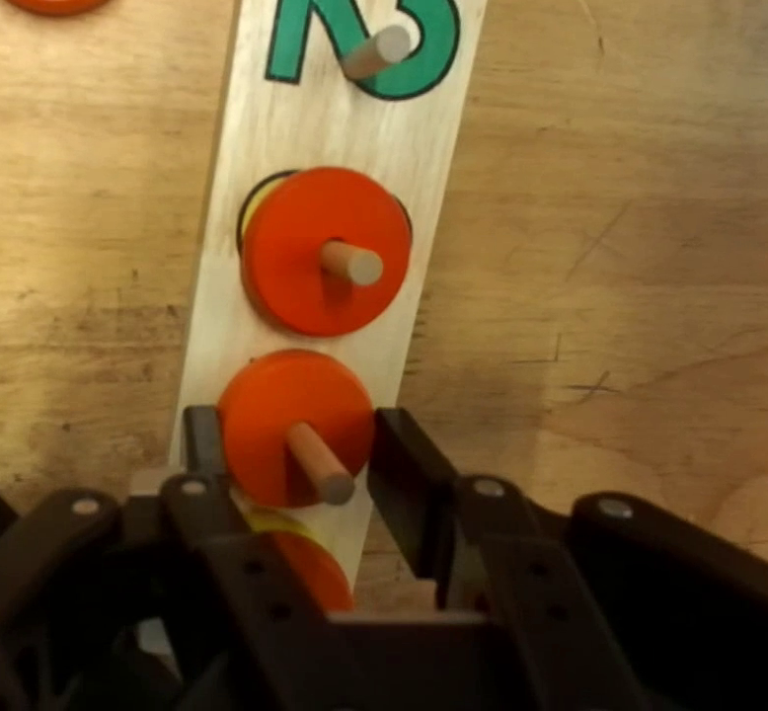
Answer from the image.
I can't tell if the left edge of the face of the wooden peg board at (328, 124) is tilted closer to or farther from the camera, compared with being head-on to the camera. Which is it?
closer to the camera
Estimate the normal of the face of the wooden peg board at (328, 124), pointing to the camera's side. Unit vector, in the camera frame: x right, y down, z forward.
(0.38, 0.21, -0.90)
